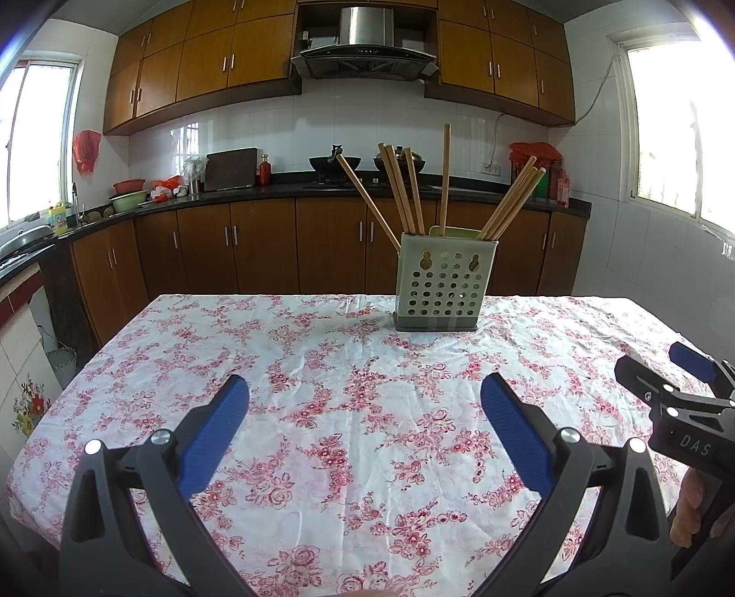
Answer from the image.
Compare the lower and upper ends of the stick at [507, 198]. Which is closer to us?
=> The upper end.
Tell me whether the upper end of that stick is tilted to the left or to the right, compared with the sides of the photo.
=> To the right.
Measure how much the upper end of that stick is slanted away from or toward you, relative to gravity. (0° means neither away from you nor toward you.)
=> Toward me by 8 degrees.
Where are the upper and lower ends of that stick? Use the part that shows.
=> [534, 156] and [479, 241]
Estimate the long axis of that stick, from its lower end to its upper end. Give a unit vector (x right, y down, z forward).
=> (0.35, -0.66, -0.66)
